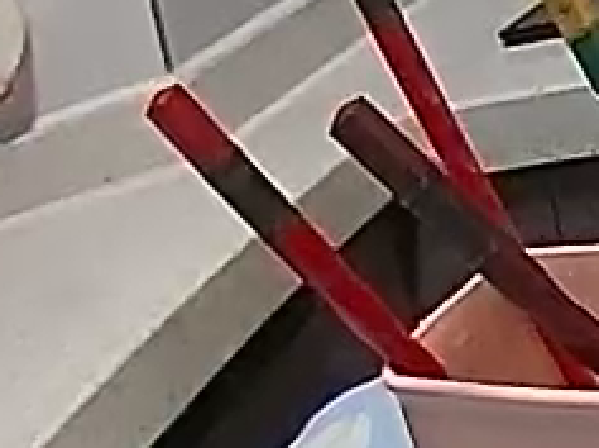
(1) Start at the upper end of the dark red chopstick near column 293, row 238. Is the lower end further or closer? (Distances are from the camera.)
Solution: Further.
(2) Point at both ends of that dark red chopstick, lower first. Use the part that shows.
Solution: column 434, row 385 and column 157, row 92
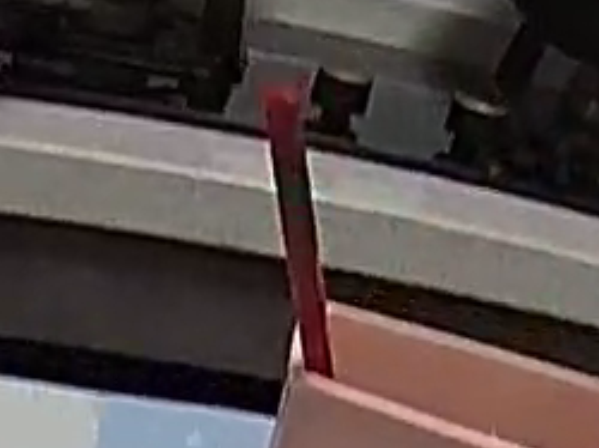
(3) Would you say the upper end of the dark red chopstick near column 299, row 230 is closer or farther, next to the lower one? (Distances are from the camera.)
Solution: Closer.
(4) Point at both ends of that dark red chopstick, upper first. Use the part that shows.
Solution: column 278, row 83 and column 319, row 378
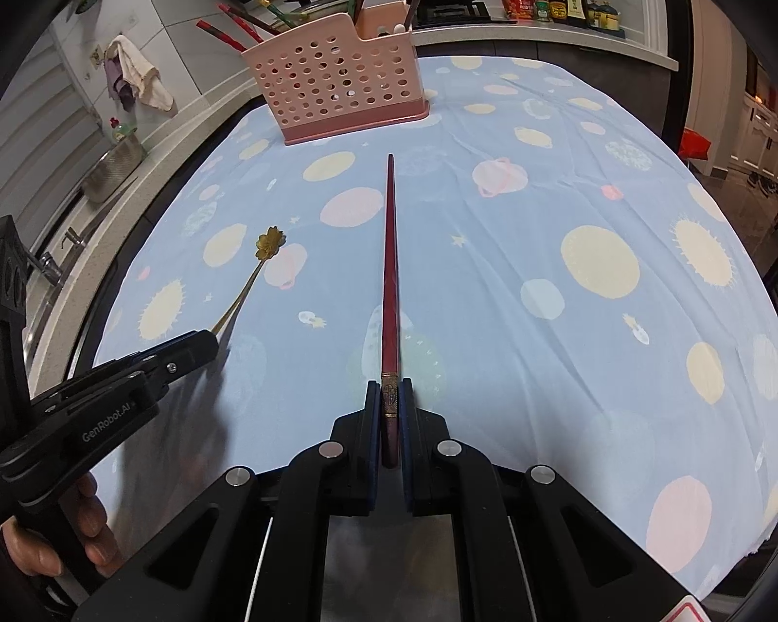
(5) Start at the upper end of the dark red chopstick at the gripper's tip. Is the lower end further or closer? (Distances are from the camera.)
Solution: Closer.
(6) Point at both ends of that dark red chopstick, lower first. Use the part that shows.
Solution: column 390, row 468 and column 390, row 154
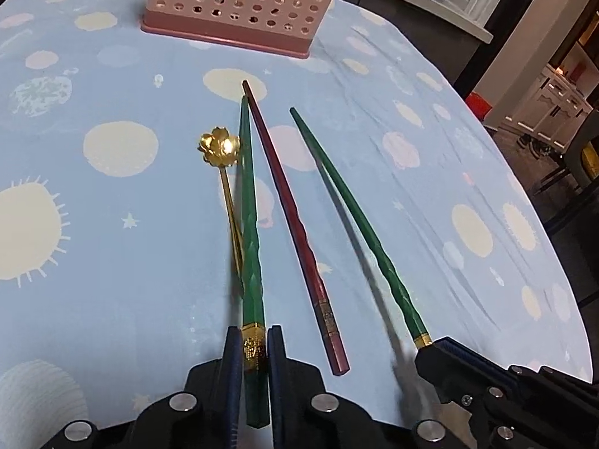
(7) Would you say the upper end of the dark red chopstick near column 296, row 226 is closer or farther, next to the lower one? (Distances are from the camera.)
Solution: Farther.
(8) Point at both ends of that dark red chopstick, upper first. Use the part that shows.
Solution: column 243, row 81 and column 342, row 374
